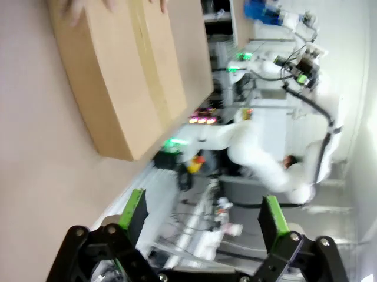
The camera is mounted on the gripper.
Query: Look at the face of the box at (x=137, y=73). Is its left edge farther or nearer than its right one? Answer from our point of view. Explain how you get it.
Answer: Normal (right, down, forward): x=0.89, y=0.07, z=-0.45
Result: nearer
